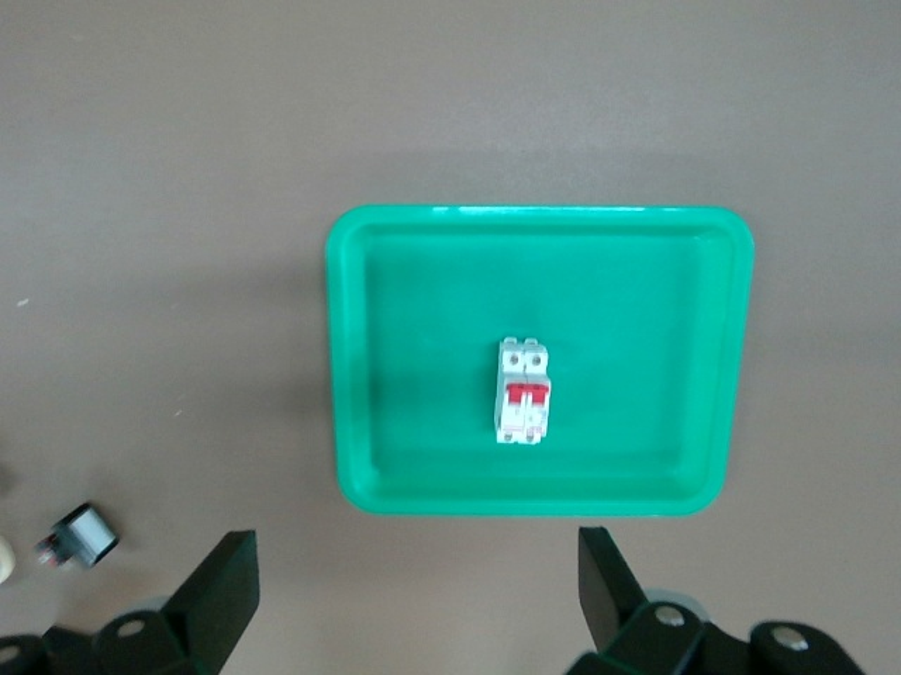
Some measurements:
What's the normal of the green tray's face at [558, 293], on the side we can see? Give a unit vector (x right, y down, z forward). (-0.03, 0.23, -0.97)
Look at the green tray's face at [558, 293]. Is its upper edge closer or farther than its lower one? Closer.
